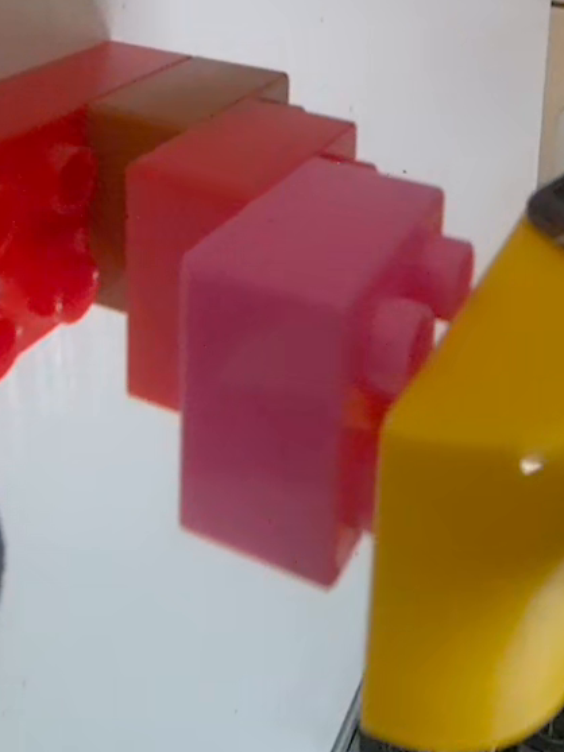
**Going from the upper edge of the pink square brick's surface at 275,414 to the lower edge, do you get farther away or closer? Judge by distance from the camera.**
Farther away.

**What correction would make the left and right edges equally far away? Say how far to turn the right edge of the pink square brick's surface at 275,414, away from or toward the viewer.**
Turn it 31 degrees away from the viewer.

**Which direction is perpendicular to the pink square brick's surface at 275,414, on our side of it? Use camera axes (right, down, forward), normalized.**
x=-0.46, y=0.43, z=-0.78

